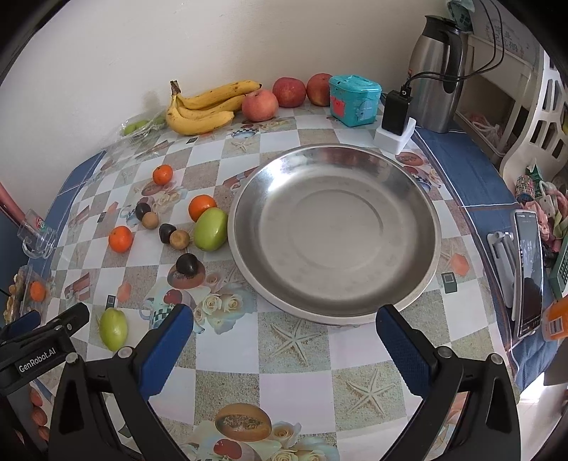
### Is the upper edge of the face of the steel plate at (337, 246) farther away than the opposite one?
yep

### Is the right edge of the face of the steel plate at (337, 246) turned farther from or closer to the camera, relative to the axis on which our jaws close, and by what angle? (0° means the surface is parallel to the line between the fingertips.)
7° closer

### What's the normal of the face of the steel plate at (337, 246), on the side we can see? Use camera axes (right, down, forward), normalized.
(-0.11, -0.54, -0.84)

